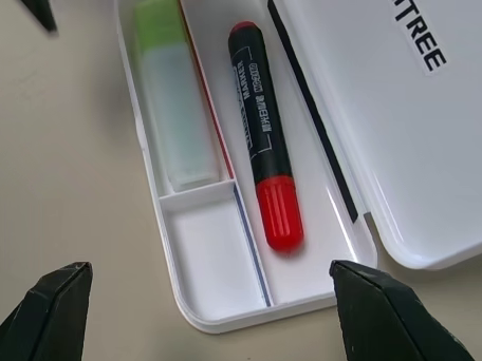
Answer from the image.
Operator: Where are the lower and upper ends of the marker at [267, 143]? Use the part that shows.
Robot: [288, 253] and [243, 22]
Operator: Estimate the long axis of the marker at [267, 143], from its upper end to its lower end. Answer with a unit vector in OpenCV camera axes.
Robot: x=0.16, y=0.89, z=-0.42
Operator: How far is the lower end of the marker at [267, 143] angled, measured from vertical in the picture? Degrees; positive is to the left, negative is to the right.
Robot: -11
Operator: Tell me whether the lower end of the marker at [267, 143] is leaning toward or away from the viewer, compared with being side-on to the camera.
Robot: toward
